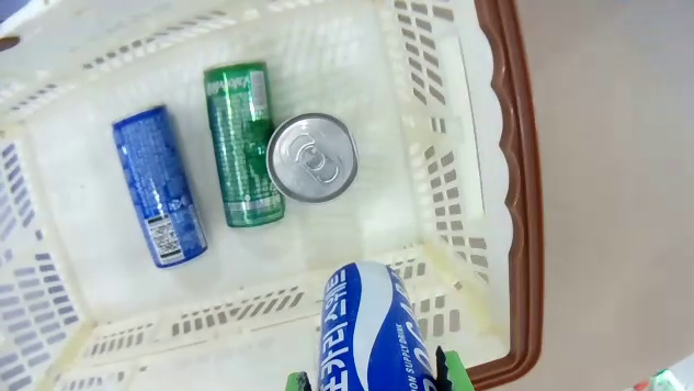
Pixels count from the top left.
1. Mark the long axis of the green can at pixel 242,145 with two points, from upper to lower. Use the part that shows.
233,64 and 253,226
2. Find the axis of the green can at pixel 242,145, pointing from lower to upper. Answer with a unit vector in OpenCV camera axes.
[-0.08, -0.98, -0.19]
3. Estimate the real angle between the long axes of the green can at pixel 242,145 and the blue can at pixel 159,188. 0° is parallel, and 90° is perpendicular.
5°
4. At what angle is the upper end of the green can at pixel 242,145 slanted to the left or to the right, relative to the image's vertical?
To the left by 7°
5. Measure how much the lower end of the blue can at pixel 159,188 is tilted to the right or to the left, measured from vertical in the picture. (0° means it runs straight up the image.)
To the right by 14°
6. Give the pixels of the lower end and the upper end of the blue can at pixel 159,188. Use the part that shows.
180,264 and 141,111
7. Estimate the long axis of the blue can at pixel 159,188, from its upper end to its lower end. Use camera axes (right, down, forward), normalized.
[0.17, 0.97, 0.18]
